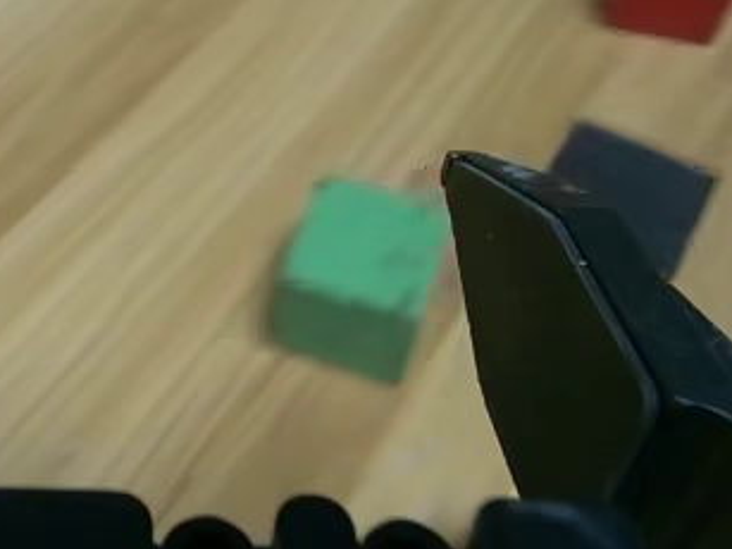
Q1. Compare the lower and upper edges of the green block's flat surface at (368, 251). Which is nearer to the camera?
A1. The lower edge

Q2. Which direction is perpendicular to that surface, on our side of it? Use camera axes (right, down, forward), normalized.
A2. [0.10, -0.57, -0.81]

